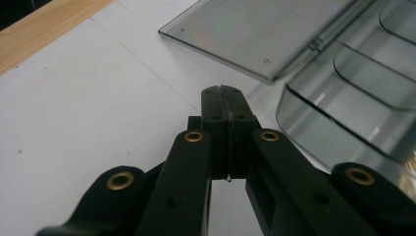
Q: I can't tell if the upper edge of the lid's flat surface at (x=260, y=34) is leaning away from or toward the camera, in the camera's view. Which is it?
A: Away
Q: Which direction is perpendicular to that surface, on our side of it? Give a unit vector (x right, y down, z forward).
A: [-0.10, -0.43, -0.90]
